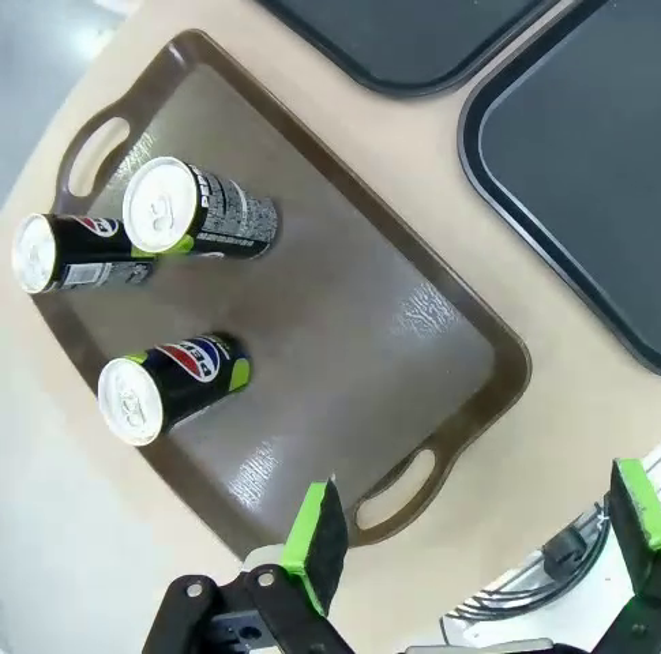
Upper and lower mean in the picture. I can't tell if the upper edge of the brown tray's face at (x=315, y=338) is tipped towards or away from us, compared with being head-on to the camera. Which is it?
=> Towards.
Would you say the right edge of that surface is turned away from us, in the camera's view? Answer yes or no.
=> No.
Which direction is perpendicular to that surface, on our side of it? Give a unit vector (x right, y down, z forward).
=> x=-0.30, y=0.12, z=-0.95
